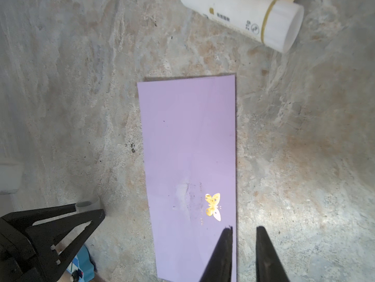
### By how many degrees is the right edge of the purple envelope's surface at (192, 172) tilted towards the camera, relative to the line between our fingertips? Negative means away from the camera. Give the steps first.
Normal (right, down, forward): x=-0.66, y=0.16, z=-0.74
Line between the fingertips: x=0.96, y=0.00, z=-0.28
Result: 25

